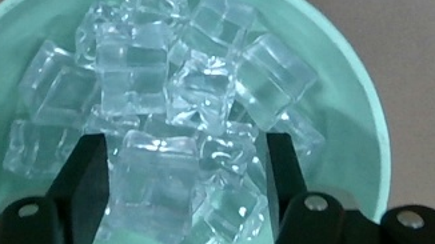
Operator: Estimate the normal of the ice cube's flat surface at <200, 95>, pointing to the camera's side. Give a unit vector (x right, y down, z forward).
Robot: x=0.07, y=0.41, z=-0.91
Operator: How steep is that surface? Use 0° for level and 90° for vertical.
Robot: 4 degrees
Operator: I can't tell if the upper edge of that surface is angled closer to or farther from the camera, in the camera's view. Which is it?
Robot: closer to the camera
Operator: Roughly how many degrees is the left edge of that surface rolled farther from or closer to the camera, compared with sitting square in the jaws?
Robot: closer to the camera by 4 degrees
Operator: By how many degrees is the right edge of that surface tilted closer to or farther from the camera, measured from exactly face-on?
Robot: farther from the camera by 2 degrees
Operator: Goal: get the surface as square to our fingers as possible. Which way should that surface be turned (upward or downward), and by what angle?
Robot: turn it upward by 1 degree
